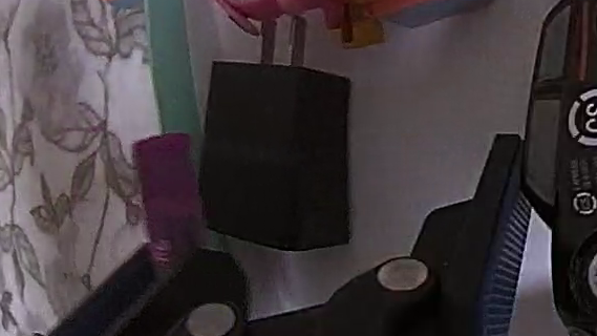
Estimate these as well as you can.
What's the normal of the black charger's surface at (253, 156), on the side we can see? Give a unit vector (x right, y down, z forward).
[-0.63, -0.02, -0.78]
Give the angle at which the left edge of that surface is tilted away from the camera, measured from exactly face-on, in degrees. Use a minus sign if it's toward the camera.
43
